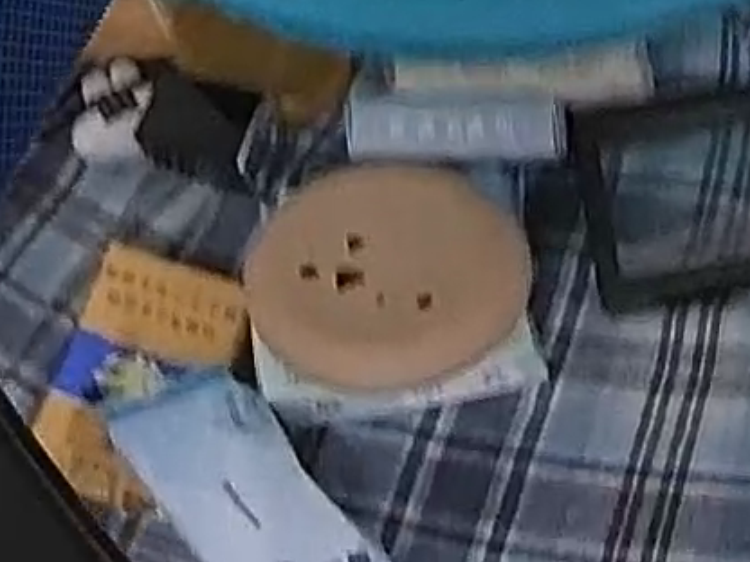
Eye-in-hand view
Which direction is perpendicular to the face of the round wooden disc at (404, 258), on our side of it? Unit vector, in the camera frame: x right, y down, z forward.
x=-0.27, y=-0.44, z=-0.86
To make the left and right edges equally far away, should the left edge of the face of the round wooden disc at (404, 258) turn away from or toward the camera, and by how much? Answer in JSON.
{"turn": "toward", "degrees": 17}
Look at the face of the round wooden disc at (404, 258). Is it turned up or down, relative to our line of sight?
up
